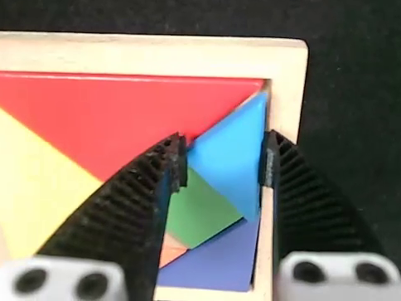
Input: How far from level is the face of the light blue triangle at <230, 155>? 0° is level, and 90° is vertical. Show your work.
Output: Normal (right, down, forward): [-0.15, 0.49, -0.86]
Up: [-0.02, 0.57, -0.82]
Result: 9°.
